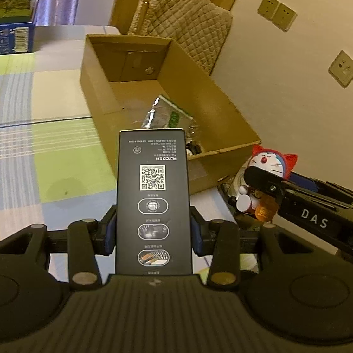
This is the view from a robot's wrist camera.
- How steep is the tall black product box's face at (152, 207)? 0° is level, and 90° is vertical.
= 22°.
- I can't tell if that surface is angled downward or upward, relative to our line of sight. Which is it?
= Up.
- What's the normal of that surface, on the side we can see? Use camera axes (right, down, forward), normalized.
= x=0.08, y=-0.35, z=-0.93
